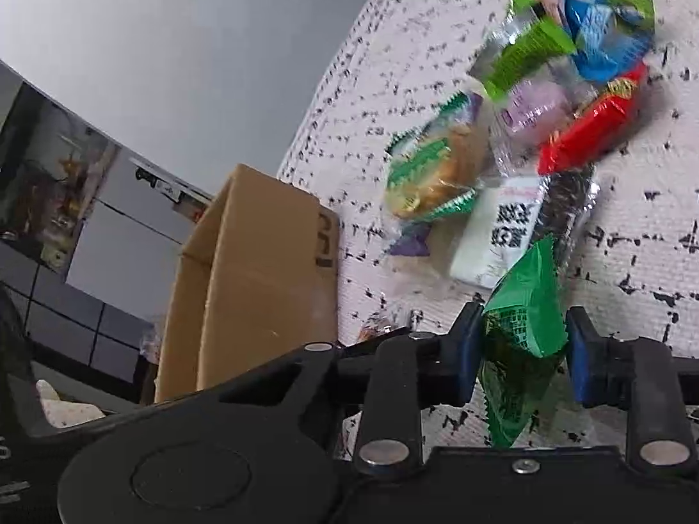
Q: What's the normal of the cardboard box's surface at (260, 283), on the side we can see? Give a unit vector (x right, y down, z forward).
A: (0.52, -0.48, -0.71)
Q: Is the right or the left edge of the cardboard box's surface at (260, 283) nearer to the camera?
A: The left edge.
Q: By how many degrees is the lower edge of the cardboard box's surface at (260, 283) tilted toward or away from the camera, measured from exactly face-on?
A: 28° toward the camera.
